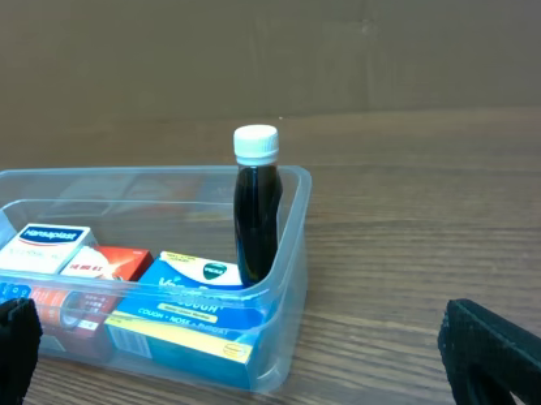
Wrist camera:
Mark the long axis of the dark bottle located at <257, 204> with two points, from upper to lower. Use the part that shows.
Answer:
<259, 125> and <255, 286>
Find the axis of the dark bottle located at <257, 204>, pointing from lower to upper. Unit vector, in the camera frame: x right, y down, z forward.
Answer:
[0.03, -0.97, -0.25]
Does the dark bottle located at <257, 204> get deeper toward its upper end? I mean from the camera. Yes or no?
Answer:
no
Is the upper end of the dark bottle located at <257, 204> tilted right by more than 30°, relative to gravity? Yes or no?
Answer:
no
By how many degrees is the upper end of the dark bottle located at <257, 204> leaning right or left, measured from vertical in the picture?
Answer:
right by 1°
